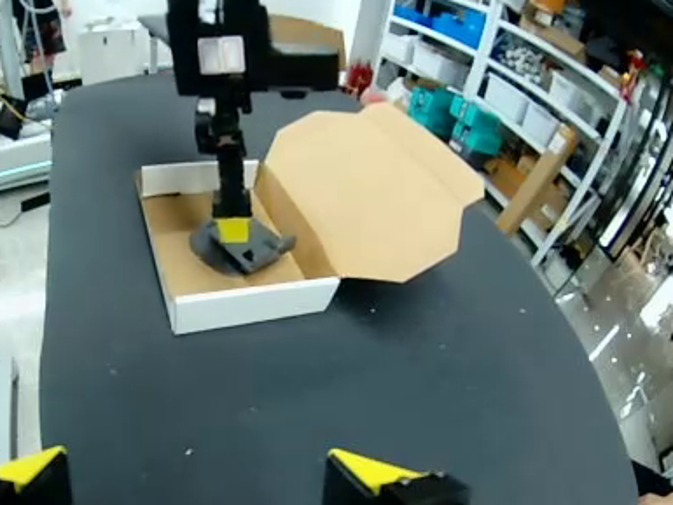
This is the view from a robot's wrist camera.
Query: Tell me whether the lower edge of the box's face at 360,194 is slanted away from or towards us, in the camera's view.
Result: towards
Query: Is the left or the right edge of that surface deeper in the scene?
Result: left
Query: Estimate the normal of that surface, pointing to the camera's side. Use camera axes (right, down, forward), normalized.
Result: (-0.18, -0.55, -0.82)
